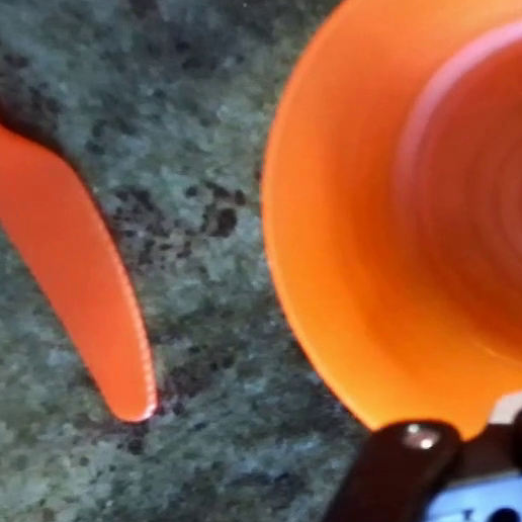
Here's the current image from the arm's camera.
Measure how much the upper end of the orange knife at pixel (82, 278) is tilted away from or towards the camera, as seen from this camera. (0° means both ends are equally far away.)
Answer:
Towards by 3°.
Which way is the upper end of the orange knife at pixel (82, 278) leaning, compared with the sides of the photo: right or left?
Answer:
Left.
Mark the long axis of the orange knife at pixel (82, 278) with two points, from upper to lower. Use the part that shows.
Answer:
(9, 126) and (149, 417)
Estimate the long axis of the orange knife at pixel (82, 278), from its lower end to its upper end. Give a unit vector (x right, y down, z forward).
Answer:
[-0.34, -0.94, -0.09]
